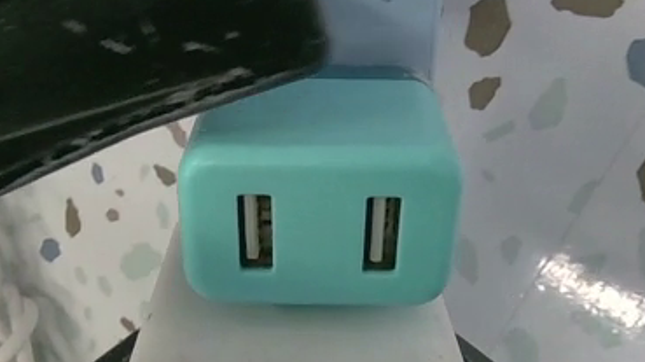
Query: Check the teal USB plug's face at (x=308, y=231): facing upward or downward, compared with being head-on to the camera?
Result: down
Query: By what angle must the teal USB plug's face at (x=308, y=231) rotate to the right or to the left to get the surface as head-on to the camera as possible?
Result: turn it 2 degrees right
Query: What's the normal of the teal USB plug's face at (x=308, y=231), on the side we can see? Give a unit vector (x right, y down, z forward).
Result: (-0.02, 0.36, -0.93)
